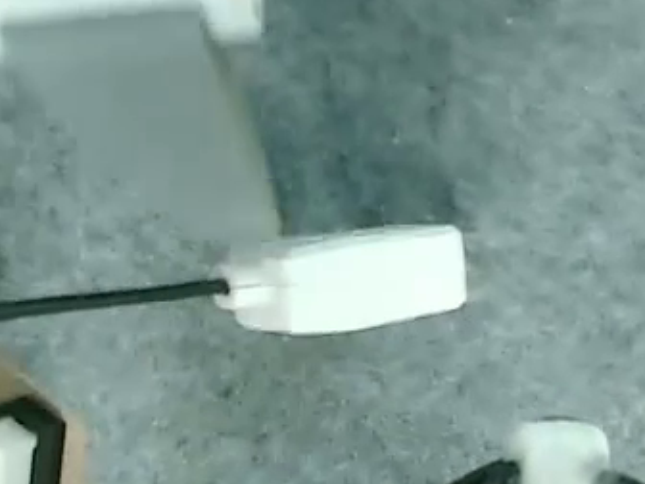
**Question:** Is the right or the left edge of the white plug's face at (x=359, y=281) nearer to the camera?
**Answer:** the left edge

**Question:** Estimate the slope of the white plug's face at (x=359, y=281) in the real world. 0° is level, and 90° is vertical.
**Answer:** 37 degrees

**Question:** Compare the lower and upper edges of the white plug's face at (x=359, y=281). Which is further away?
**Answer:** the lower edge

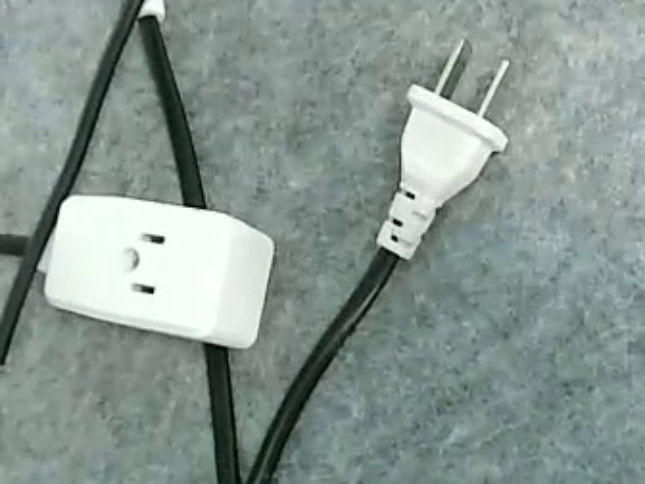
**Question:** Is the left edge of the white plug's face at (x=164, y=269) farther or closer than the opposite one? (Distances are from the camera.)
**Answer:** farther

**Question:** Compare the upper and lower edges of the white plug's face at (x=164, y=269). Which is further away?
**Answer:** the upper edge

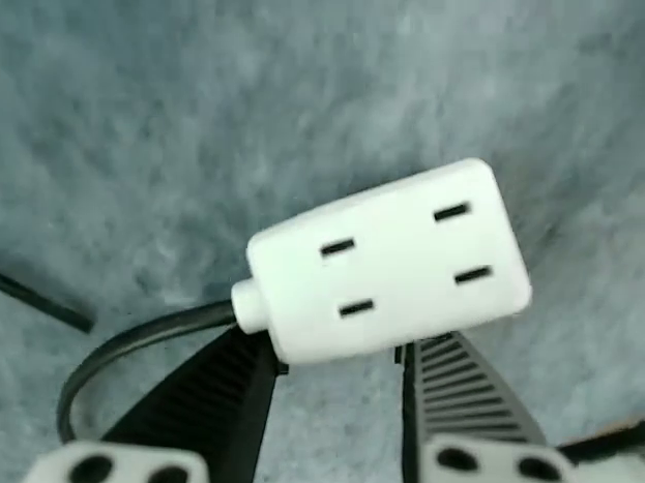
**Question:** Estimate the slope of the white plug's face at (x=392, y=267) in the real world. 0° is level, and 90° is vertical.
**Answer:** 27 degrees

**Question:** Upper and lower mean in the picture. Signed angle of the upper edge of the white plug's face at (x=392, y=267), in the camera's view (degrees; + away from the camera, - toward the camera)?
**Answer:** -15

